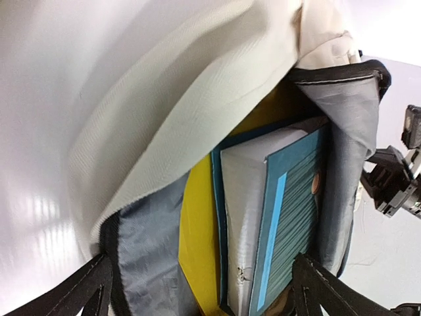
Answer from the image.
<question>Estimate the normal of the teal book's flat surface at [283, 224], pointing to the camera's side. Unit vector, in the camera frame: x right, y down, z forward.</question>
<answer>(0.63, 0.23, -0.75)</answer>
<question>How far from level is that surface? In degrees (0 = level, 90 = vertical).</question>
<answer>7 deg</answer>
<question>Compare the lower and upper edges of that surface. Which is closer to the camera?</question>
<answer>upper</answer>
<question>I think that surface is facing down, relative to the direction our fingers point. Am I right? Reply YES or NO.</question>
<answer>NO</answer>
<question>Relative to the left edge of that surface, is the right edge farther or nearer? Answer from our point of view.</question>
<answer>farther</answer>
